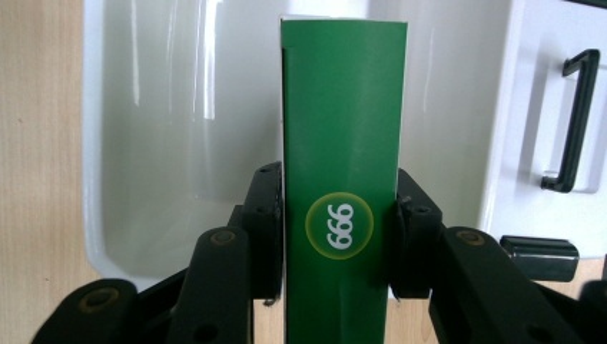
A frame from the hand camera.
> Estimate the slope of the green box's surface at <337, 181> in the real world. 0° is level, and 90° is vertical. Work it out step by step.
Normal (right, down, forward): [0.00, 0.17, -0.98]
Up: [0.13, 0.14, -0.98]
Result: 7 degrees.
